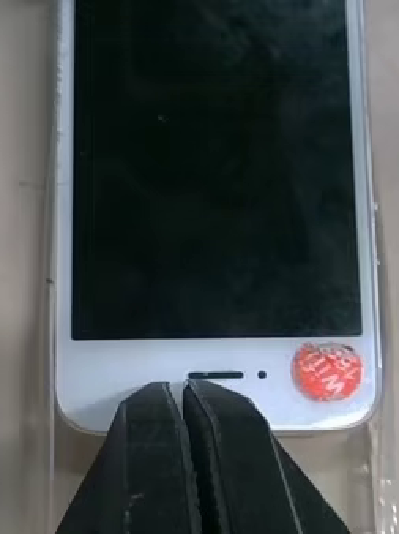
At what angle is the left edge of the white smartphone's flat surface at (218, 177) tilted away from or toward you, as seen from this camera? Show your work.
Normal (right, down, forward): x=0.04, y=-0.21, z=-0.98
Result: 4 deg toward
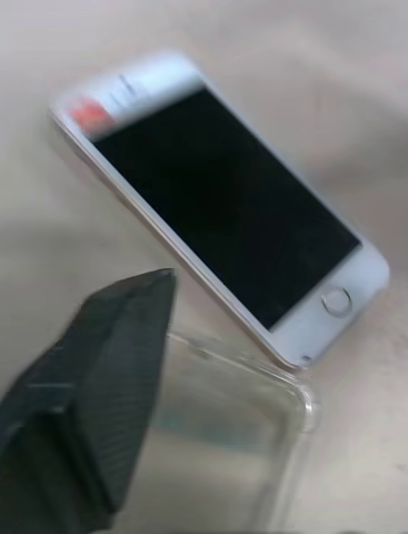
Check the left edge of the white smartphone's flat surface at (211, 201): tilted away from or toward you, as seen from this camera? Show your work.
Normal (right, down, forward): x=0.10, y=-0.42, z=-0.90
Result: toward
